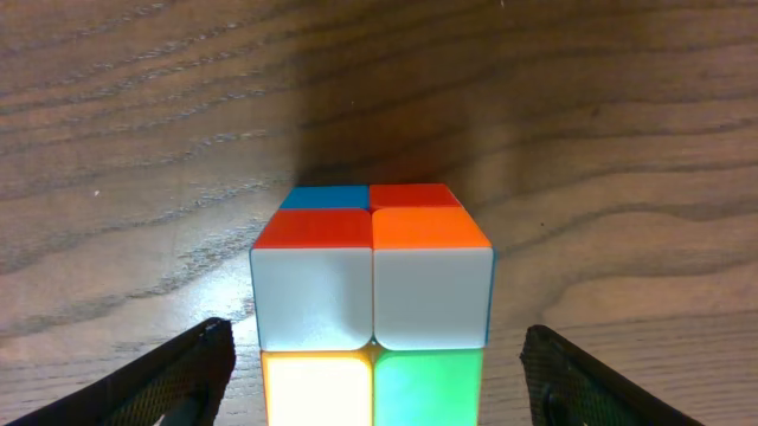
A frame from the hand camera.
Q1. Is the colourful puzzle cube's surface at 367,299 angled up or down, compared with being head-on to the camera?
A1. Down.

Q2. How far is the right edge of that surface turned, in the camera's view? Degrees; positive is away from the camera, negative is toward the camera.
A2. 2

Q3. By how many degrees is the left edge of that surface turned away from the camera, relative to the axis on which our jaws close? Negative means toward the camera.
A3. -3

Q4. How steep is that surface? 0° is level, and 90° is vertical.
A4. 2 degrees.

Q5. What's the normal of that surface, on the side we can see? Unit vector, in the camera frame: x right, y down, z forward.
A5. [0.05, 0.27, -0.96]

